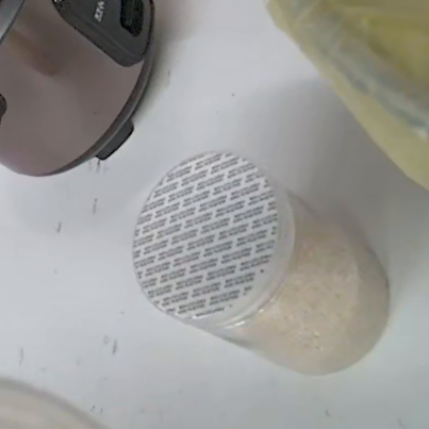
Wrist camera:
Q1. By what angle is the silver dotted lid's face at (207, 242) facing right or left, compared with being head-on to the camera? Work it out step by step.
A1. Normal (right, down, forward): (-0.53, -0.32, -0.78)
Result: 34 degrees left

